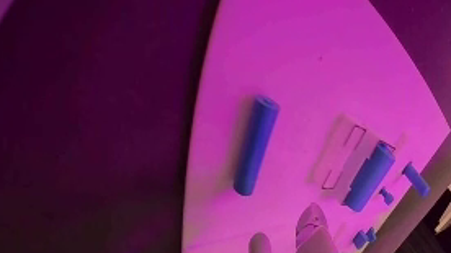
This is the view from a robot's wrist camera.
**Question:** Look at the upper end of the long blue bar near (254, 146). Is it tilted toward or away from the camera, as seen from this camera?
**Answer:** toward the camera

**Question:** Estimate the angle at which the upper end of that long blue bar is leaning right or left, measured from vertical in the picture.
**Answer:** 17° right

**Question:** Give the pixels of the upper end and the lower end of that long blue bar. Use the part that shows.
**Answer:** (269, 98) and (240, 195)

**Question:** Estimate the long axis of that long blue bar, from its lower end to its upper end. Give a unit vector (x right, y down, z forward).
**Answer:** (0.23, -0.89, -0.39)

